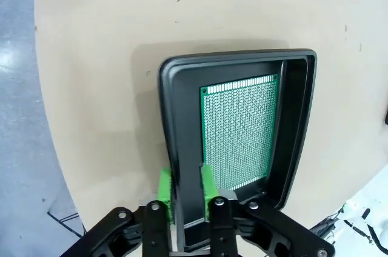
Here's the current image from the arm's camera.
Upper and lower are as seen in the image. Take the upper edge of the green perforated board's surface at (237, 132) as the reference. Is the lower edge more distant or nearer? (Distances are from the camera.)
More distant

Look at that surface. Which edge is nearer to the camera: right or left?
Left

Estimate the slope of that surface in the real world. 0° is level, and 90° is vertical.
2°

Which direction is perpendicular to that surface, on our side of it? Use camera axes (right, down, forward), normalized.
(0.42, 0.39, -0.82)

